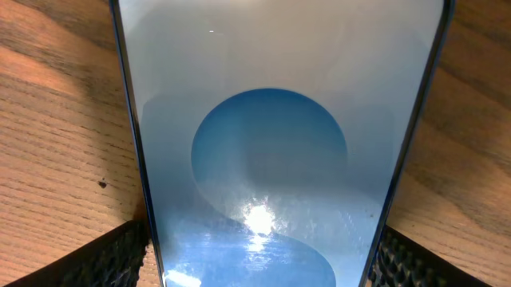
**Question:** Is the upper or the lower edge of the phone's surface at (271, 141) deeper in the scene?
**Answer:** the lower edge

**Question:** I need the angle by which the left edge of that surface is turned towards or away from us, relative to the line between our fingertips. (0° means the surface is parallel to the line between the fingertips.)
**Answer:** 0 degrees

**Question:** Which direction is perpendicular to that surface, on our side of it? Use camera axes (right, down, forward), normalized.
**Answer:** [-0.02, 0.38, -0.93]

